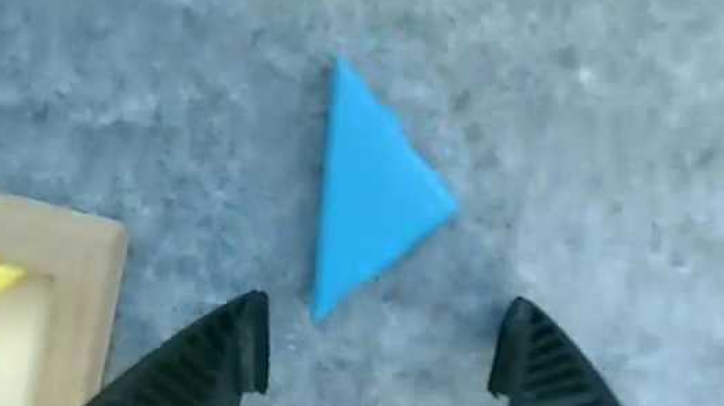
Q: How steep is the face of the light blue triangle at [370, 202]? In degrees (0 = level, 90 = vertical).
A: 1°
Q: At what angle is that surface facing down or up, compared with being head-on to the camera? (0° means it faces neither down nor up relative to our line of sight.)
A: 7° down
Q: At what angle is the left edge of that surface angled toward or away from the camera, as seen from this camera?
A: 3° toward
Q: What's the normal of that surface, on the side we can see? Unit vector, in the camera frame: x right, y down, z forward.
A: (0.04, 0.13, -0.99)
